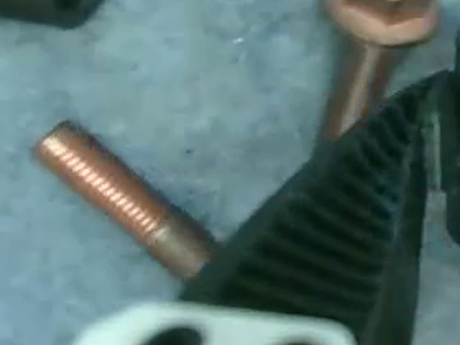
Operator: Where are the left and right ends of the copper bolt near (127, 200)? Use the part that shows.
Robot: (48, 133) and (203, 265)
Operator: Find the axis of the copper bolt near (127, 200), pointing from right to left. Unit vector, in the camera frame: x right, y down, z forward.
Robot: (-0.72, -0.68, -0.11)
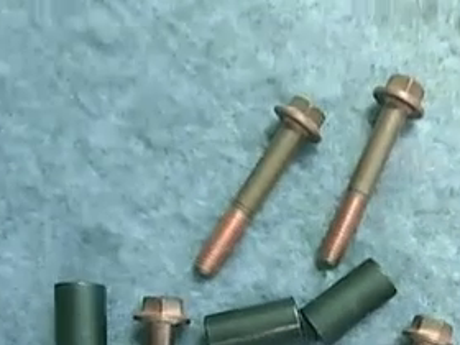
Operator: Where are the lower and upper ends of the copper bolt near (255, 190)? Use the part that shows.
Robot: (200, 274) and (312, 103)
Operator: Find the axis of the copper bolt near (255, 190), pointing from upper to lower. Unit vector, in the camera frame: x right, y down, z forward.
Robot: (-0.56, 0.82, -0.11)
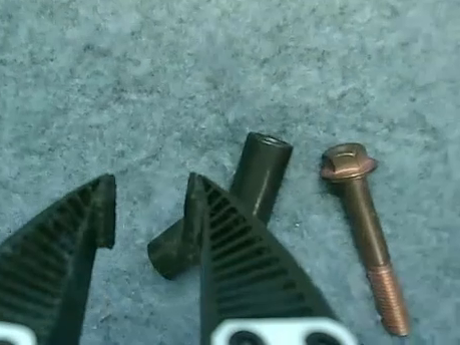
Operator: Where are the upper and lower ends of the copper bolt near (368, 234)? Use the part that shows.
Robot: (339, 145) and (399, 336)
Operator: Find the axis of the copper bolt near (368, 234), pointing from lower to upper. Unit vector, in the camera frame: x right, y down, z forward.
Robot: (-0.30, -0.91, -0.29)
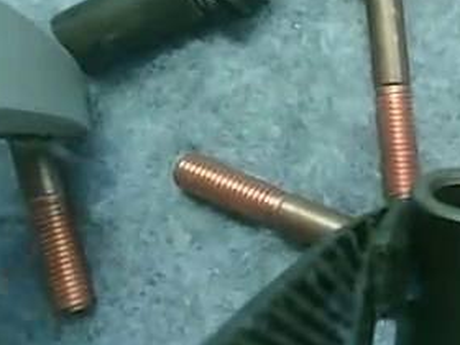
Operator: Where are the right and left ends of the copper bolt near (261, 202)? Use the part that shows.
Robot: (342, 235) and (174, 166)
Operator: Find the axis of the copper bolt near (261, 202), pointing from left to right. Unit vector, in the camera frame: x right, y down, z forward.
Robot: (0.84, 0.38, -0.38)
